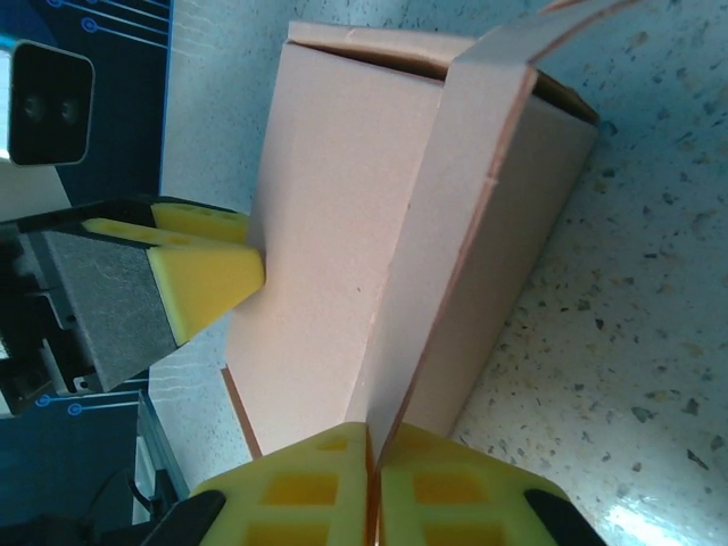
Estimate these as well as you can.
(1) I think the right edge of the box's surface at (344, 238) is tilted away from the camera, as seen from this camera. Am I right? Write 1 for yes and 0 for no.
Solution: 0
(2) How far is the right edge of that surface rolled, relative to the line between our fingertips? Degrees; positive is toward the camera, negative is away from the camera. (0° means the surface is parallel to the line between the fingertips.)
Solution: 56
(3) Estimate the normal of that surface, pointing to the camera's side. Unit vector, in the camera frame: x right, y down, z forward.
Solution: (-0.84, 0.00, -0.55)
